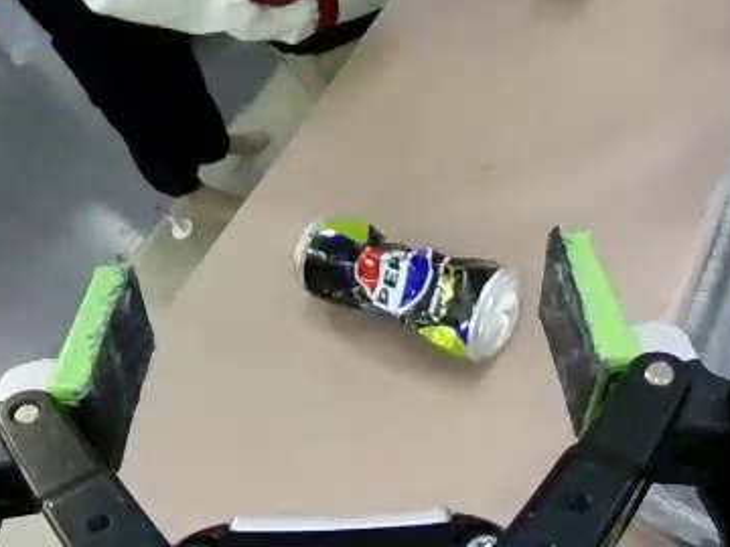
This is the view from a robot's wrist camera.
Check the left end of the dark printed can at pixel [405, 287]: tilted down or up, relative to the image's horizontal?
up
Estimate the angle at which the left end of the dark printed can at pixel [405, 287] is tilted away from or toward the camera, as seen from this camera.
28° away
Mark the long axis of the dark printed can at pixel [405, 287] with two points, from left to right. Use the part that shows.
[298, 242] and [513, 329]
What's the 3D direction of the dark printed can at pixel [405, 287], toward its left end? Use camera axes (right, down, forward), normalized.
x=-0.79, y=-0.34, z=0.51
